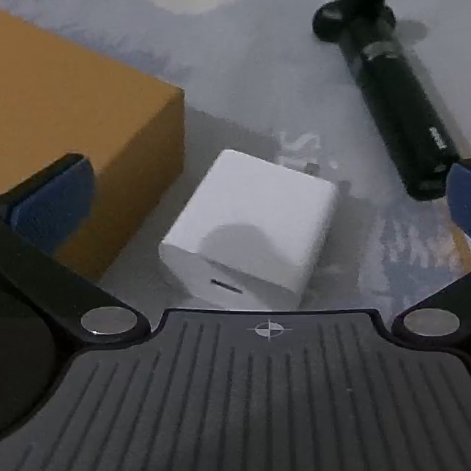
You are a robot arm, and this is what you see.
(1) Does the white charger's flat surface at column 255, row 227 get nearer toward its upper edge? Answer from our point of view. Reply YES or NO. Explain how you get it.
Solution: Normal (right, down, forward): (0.04, -0.56, -0.83)
Result: NO
